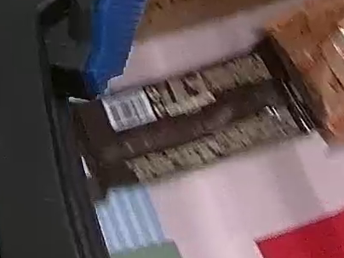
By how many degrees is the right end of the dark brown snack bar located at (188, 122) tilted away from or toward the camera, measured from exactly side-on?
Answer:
toward the camera by 2 deg
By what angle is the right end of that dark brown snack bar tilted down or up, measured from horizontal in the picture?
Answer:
up by 17 deg
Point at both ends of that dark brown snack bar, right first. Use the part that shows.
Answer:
(294, 83) and (79, 150)
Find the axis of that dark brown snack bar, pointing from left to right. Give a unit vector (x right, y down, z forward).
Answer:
x=0.94, y=-0.34, z=-0.07
